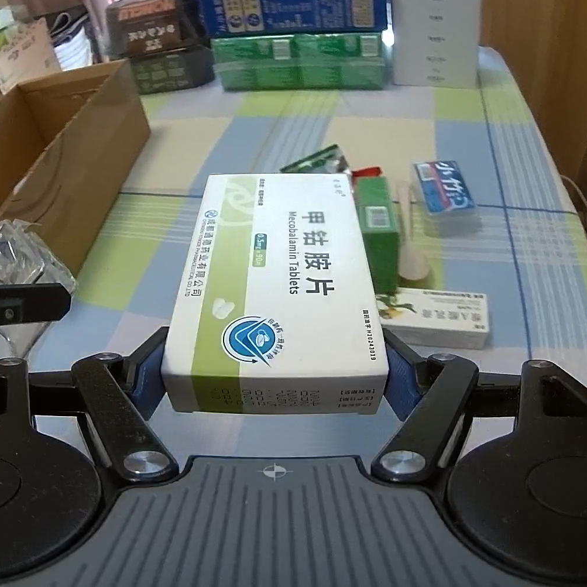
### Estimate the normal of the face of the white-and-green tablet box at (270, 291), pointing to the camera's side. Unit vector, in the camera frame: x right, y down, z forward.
(0.02, -0.67, -0.74)

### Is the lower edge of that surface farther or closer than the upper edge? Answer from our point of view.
closer

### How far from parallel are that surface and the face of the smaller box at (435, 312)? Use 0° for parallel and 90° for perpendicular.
9°

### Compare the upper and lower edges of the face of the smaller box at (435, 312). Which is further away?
upper

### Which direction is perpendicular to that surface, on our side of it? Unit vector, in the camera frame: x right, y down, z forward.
(-0.12, -0.59, -0.80)

